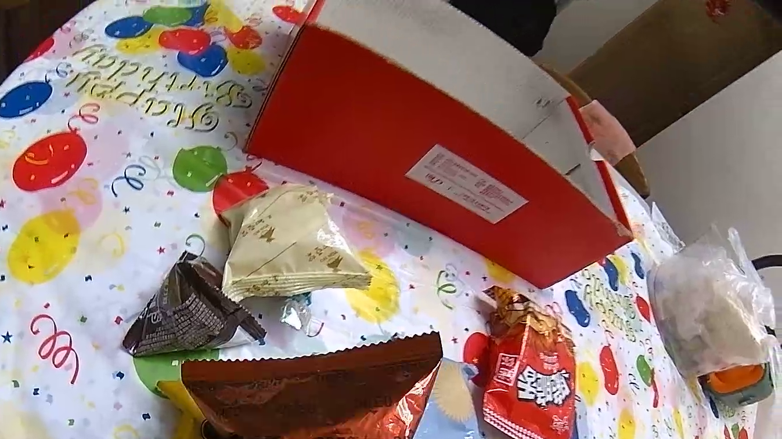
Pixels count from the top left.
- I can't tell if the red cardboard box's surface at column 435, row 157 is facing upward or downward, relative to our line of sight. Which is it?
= Down.
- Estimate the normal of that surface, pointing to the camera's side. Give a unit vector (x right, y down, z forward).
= [-0.06, 0.76, -0.64]
